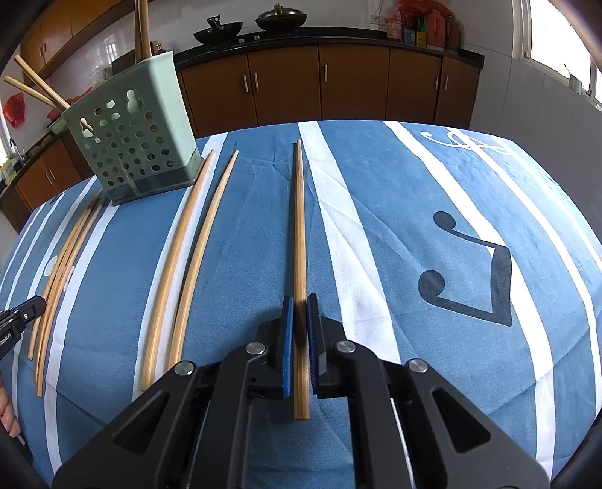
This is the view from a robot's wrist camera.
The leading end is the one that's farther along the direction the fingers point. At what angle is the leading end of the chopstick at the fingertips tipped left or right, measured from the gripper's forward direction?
1 degree left.

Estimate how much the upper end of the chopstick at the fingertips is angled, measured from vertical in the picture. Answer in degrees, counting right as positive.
0

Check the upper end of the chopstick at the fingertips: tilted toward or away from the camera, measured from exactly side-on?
Away from the camera.

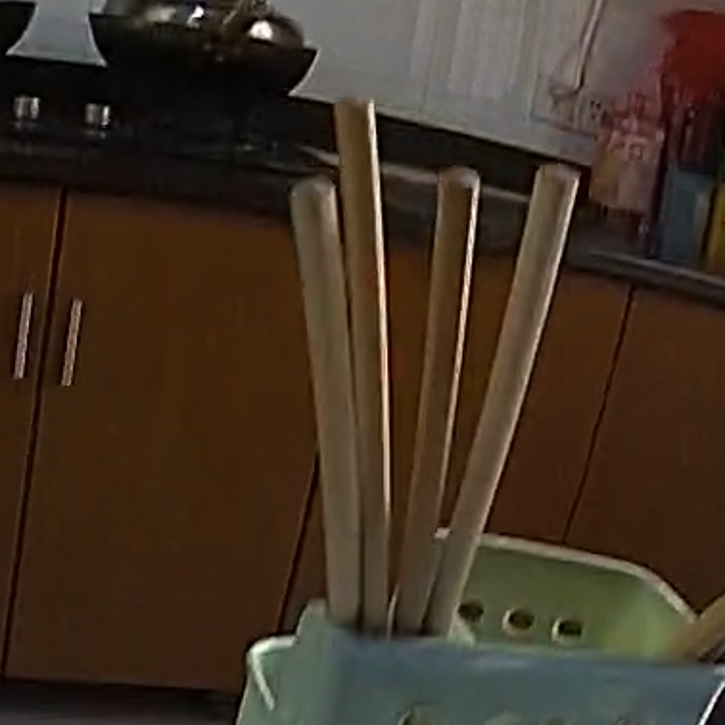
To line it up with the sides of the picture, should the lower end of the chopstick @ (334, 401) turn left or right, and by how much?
Turn it 3 degrees left.

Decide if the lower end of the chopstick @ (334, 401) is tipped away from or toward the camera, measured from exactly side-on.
Away from the camera.

